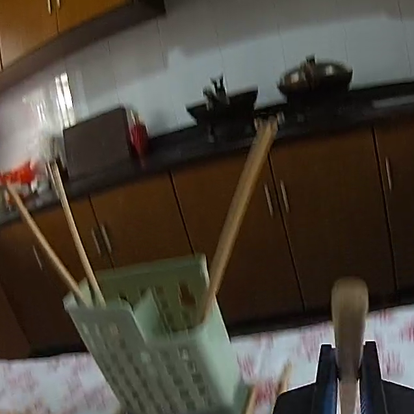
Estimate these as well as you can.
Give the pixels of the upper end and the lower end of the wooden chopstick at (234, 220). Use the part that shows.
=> (273, 118) and (201, 324)
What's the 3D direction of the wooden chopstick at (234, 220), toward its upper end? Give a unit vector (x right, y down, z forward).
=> x=0.30, y=-0.92, z=-0.25
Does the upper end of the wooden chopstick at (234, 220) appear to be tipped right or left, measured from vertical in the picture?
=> right
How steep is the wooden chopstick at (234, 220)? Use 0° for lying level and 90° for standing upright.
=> 57 degrees
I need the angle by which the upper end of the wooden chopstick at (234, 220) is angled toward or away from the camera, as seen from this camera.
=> 16 degrees toward the camera
